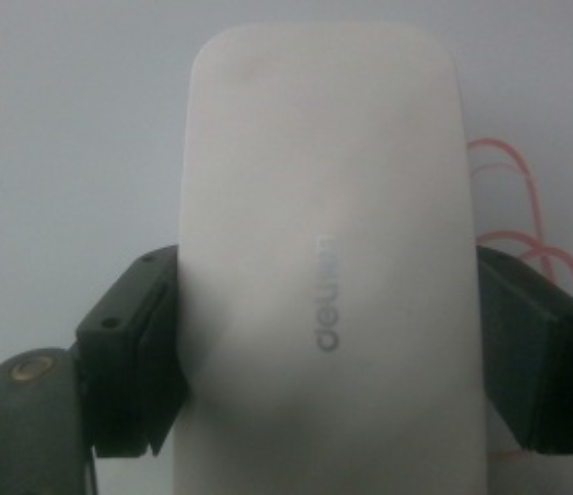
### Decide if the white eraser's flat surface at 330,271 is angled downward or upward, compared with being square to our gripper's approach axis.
Up

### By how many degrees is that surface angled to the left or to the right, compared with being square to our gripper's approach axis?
2° left

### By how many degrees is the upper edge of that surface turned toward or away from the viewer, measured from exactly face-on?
6° away

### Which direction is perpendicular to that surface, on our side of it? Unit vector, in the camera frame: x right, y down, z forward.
x=-0.02, y=-0.15, z=-0.99

